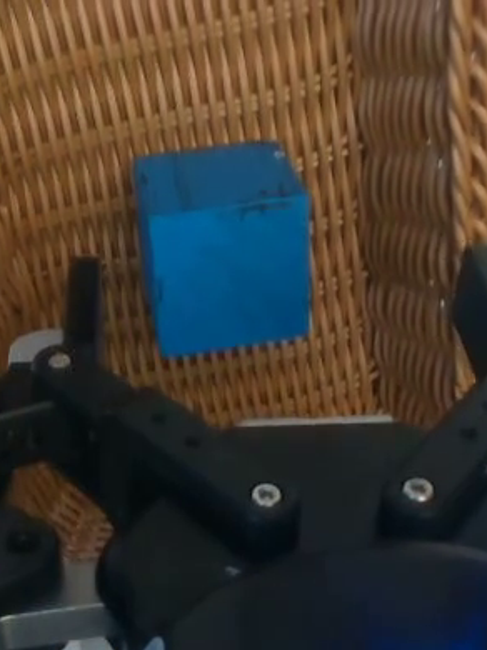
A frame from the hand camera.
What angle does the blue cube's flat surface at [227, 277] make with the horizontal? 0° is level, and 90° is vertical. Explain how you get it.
Normal (right, down, forward): x=0.16, y=0.51, z=-0.84
Up: x=0.14, y=0.49, z=-0.86
Result: 2 degrees
